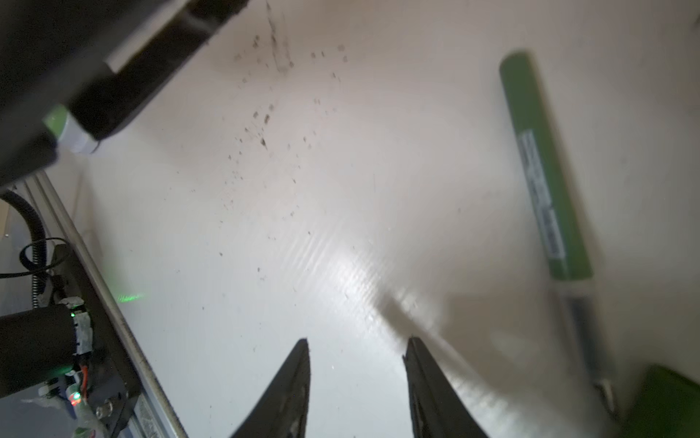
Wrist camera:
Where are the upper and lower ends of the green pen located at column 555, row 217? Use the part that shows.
column 511, row 53 and column 608, row 417

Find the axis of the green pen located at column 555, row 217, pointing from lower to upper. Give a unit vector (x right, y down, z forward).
(-0.19, -0.98, 0.09)

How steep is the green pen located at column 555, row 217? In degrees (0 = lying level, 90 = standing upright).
1 degree

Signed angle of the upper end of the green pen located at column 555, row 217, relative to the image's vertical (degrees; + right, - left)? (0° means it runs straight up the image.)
-15

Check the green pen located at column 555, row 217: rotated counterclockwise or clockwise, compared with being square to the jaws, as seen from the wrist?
Counterclockwise

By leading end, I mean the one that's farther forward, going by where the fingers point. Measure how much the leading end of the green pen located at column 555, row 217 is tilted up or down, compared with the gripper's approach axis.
Up by 57 degrees

